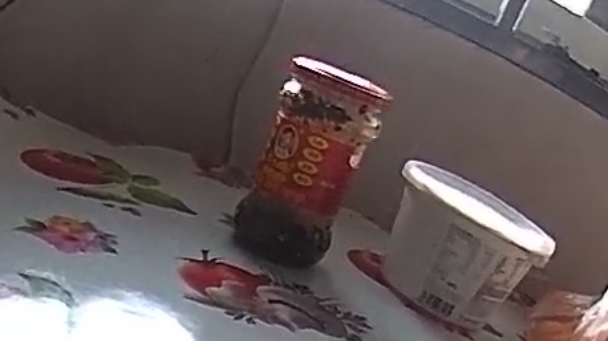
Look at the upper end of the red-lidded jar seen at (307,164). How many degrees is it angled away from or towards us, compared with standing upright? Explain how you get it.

Ends: upper (342,69); lower (270,261)
Axis, lower to upper (right, down, forward): x=0.35, y=-0.91, z=-0.22
Up: x=0.37, y=-0.90, z=-0.23
Result: away by 1 degree

